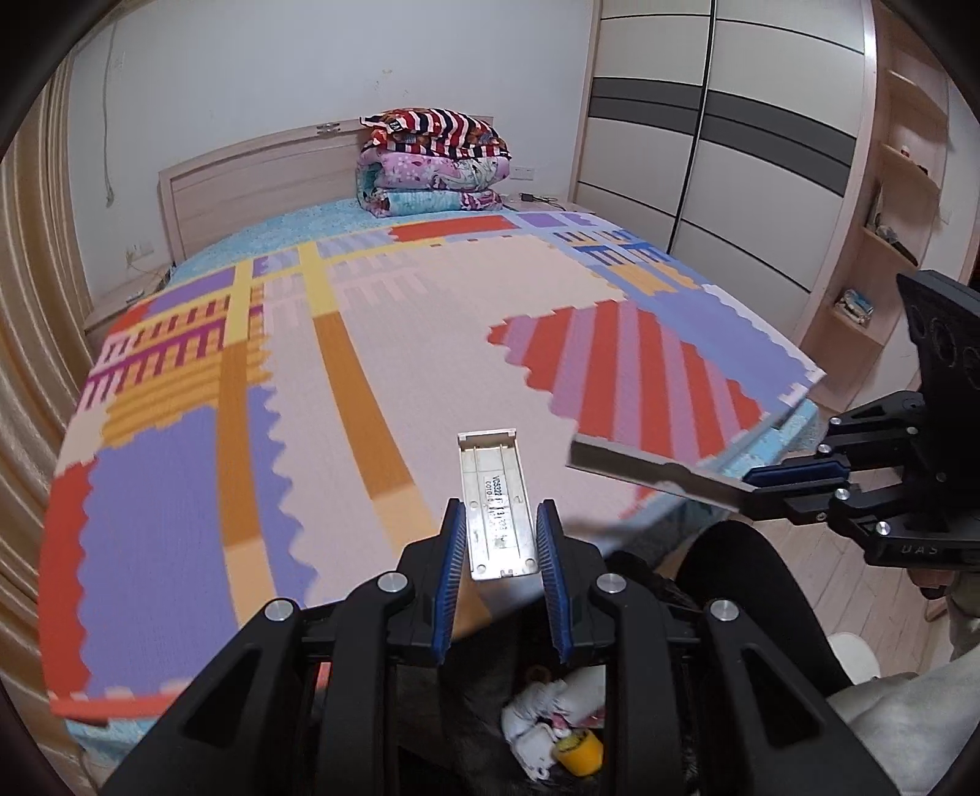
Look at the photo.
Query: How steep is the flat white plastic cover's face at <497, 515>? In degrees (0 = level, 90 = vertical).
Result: 9°
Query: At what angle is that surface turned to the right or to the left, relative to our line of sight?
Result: 3° left
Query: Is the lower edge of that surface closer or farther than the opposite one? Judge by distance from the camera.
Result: Closer
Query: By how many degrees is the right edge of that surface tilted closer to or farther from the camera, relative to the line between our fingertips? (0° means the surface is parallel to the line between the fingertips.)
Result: 3° closer
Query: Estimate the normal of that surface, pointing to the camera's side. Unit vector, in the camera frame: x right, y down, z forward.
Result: (-0.06, -0.67, -0.74)
